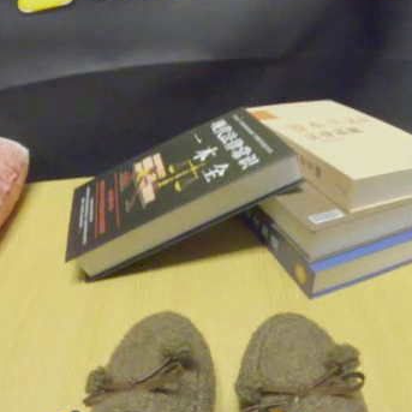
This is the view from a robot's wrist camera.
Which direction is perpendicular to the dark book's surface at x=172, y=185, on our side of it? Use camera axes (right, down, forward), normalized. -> (-0.41, -0.71, -0.58)
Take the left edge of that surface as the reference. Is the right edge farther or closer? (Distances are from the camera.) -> closer
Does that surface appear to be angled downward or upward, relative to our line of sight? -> upward
